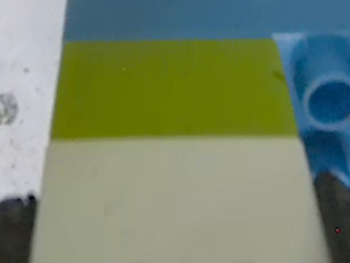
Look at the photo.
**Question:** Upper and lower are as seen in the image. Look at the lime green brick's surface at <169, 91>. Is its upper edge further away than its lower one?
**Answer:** yes

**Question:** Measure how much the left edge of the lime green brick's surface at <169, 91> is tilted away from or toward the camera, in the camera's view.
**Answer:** away from the camera by 1°

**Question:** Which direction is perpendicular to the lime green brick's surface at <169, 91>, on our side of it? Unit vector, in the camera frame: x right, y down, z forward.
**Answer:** (-0.01, -0.76, -0.65)

